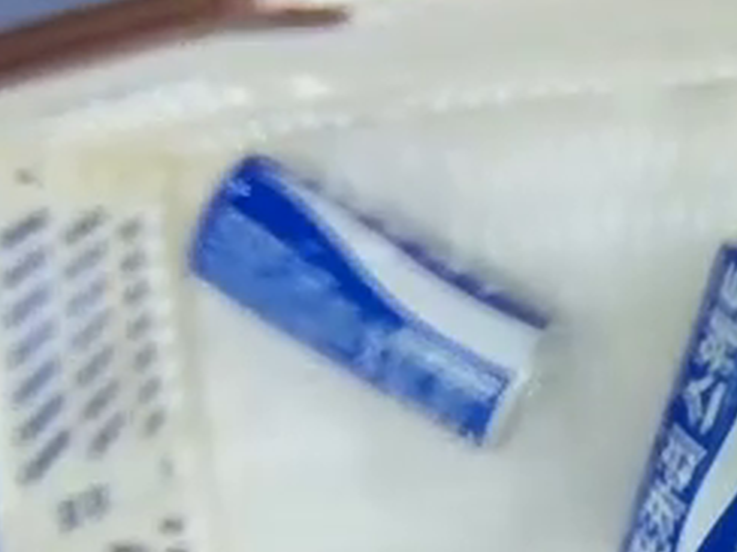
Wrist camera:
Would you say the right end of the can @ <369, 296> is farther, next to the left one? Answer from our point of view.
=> No
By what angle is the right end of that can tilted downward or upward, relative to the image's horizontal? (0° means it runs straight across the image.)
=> 31 degrees down
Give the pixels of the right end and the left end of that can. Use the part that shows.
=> <528, 392> and <212, 198>
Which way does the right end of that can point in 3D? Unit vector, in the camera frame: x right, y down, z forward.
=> (0.82, 0.49, -0.30)
